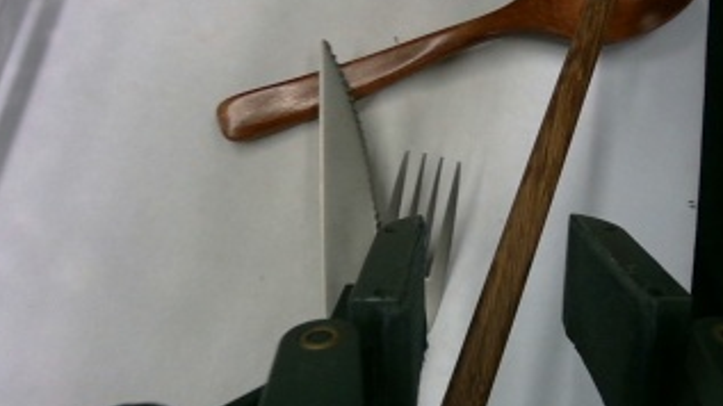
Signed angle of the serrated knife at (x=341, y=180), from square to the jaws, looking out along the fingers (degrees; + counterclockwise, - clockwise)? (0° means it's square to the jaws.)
6
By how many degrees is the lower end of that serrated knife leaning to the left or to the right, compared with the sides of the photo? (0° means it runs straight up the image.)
To the right by 4°
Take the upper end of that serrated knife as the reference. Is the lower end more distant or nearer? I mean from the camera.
Nearer
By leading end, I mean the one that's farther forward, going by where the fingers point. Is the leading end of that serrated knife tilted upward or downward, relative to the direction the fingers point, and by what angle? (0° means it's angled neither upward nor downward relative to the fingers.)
Upward by 64°
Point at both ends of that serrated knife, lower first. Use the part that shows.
(x=350, y=311) and (x=332, y=42)
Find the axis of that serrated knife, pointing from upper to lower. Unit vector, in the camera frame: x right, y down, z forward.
(0.07, 0.98, -0.19)
